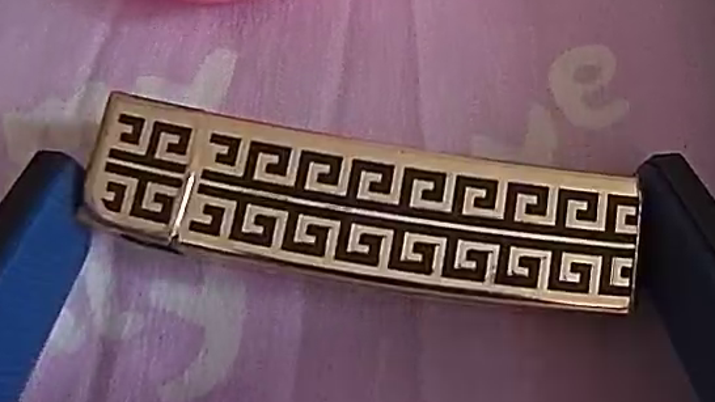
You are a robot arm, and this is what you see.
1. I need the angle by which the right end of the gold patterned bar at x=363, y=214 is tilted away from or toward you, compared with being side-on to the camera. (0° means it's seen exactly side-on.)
2 deg toward
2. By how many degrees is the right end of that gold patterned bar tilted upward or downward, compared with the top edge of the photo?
10 deg down
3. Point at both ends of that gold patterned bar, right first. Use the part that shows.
x=640, y=253 and x=91, y=154
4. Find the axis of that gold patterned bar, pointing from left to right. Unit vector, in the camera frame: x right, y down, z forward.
[0.98, 0.18, -0.05]
